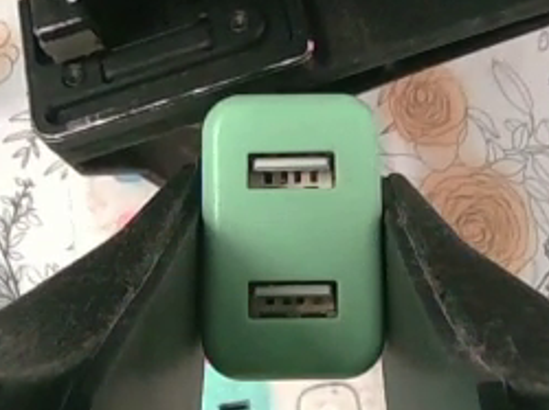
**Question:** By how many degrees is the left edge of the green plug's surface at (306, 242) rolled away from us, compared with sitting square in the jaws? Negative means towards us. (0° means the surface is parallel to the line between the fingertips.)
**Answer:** -2

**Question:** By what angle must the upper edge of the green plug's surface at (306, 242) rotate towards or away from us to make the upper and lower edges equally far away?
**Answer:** turn it 5° away from us

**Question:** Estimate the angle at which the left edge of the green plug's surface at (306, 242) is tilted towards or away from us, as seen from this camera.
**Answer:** 2° towards

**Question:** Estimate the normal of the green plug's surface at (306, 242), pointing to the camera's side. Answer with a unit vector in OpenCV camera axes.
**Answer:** x=0.00, y=0.05, z=-1.00

